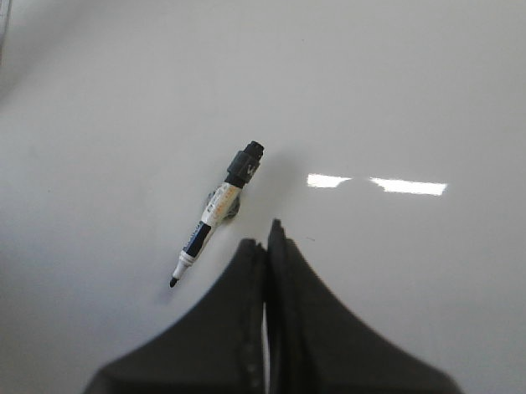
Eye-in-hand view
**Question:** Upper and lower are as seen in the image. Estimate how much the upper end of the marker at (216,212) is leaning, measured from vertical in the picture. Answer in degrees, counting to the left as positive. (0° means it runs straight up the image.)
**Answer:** -32

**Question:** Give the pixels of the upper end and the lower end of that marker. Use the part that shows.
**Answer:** (258,143) and (170,286)

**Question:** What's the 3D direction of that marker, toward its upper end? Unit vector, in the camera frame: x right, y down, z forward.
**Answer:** x=0.52, y=-0.85, z=0.00

